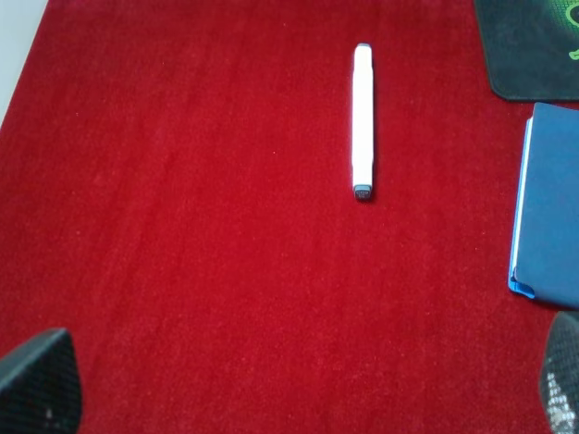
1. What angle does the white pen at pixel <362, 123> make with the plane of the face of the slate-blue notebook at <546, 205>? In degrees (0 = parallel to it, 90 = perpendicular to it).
1°
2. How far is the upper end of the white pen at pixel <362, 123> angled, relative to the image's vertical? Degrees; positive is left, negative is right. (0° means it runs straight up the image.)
0
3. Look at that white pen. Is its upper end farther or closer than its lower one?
Farther
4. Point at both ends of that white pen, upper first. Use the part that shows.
<362, 43> and <362, 199>
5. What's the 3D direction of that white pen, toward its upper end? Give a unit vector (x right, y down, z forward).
[0.06, -0.90, 0.44]
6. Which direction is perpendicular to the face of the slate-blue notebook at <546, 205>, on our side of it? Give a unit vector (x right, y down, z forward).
[-0.05, -0.46, -0.89]
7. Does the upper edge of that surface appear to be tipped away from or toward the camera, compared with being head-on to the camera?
Away from the camera
